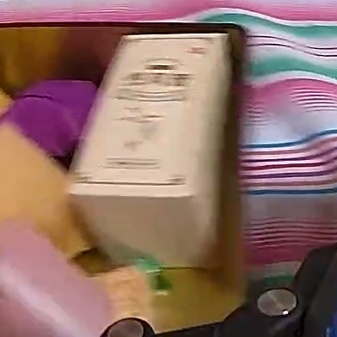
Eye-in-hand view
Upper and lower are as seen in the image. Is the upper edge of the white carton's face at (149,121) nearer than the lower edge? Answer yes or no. No
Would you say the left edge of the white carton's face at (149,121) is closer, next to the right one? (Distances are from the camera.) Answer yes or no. No
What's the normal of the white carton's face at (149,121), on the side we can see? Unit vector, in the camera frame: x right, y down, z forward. (-0.20, -0.64, -0.74)
